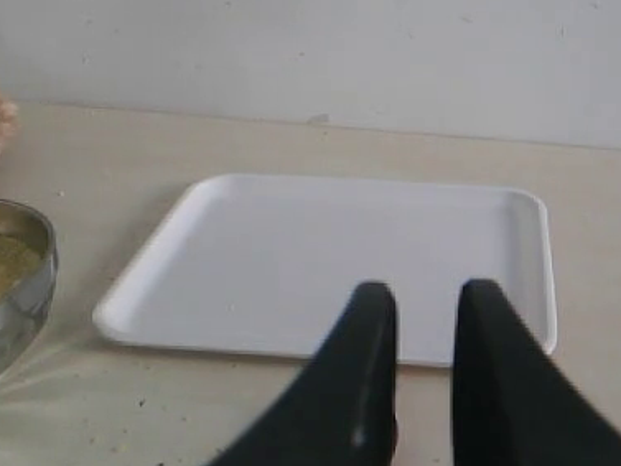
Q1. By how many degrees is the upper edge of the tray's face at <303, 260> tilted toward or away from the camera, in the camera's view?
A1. away by 56 degrees

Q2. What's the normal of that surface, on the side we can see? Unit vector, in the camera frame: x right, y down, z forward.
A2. x=-0.06, y=-0.85, z=-0.53

